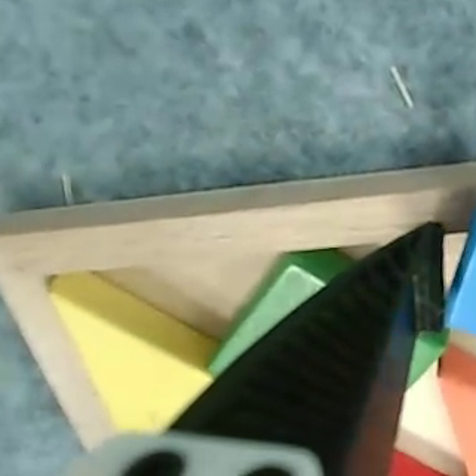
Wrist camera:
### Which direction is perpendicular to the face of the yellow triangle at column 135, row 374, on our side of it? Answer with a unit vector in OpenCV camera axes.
x=-0.33, y=0.57, z=-0.75

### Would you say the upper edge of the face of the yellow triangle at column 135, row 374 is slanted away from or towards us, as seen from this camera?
Towards.

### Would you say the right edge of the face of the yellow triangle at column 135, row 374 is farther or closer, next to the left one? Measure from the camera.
Closer.

